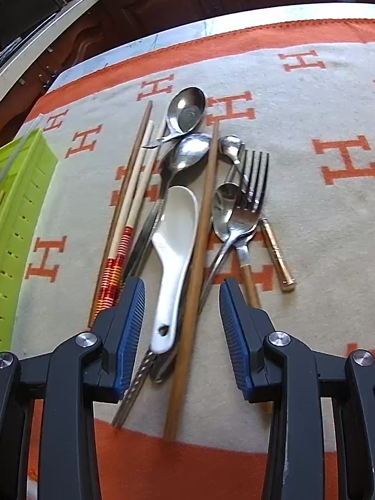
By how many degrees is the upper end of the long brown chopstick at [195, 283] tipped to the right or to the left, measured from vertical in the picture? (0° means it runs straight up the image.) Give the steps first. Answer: Ends: upper [216, 122]; lower [168, 441]
Result: to the right by 9°
